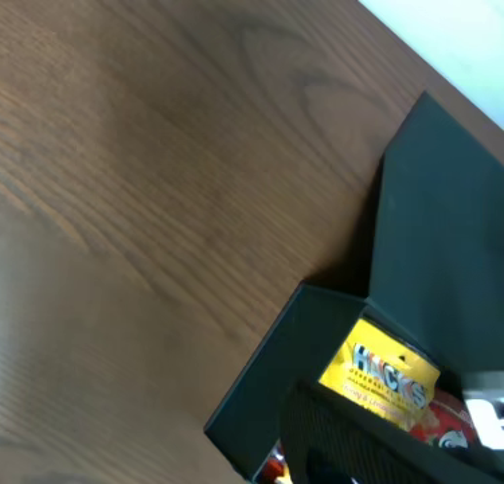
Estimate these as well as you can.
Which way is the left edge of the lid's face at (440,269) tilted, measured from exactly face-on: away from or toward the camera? Toward the camera
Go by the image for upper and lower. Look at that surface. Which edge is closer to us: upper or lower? The lower edge
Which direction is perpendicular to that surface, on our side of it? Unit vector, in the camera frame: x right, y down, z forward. [0.70, -0.28, -0.66]
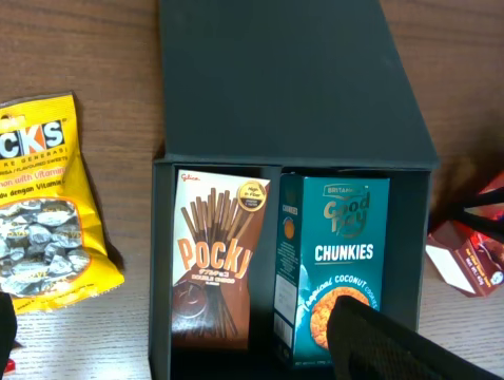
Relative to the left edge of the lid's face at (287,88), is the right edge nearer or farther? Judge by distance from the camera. Farther
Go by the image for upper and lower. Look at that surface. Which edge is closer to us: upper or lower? The lower edge
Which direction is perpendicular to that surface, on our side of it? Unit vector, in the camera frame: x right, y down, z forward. [0.35, -0.35, -0.87]
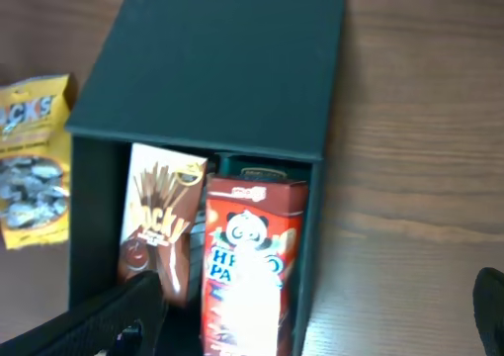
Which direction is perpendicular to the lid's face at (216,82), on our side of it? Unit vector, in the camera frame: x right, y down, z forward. [-0.22, -0.34, -0.91]
